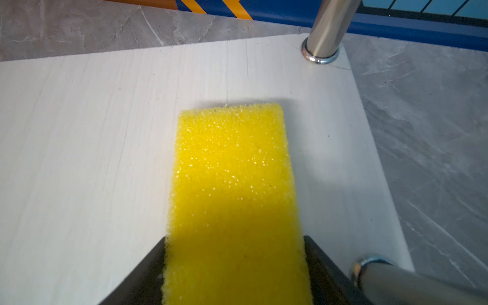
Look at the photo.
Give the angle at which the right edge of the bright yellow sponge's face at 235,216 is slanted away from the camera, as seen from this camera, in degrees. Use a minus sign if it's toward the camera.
-4
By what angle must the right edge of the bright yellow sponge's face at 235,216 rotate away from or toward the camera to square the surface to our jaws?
Turn it 4 degrees away from the camera.
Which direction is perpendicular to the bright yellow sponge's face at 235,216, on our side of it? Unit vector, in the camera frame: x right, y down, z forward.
(-0.03, -0.37, -0.93)
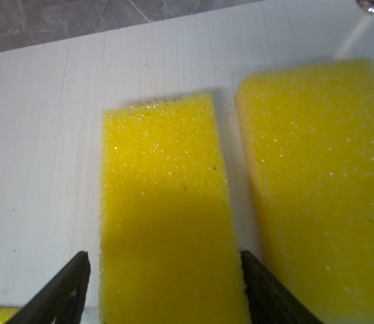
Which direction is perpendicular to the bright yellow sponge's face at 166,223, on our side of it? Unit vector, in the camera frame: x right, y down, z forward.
(-0.05, -0.27, -0.96)
